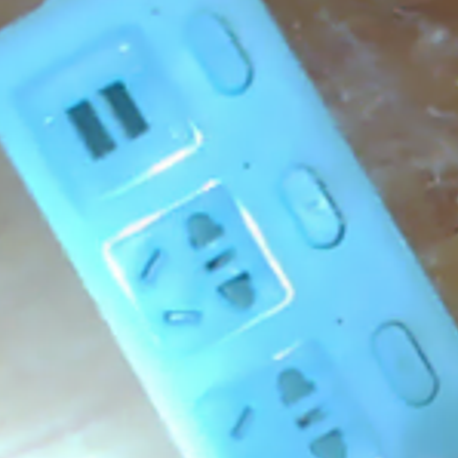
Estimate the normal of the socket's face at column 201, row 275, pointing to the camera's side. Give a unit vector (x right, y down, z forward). [-0.09, -0.07, -0.99]
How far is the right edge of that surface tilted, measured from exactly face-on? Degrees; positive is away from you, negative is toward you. -6
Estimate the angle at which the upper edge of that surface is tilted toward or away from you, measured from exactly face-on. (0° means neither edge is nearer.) 2 degrees away from me
